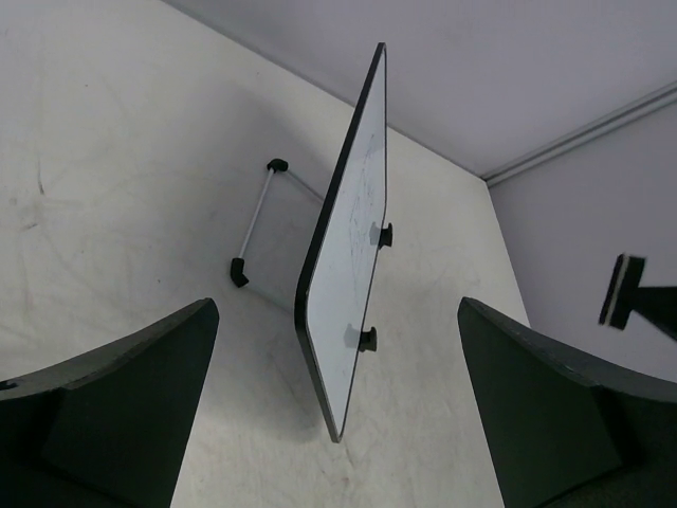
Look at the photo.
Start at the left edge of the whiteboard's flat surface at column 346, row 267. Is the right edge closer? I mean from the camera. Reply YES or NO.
NO
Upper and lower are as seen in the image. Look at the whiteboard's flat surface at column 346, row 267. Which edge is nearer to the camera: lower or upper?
upper
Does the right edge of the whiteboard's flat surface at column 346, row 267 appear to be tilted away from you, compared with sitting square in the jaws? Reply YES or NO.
YES
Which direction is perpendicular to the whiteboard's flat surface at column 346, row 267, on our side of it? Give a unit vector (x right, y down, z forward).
(0.98, 0.10, -0.20)
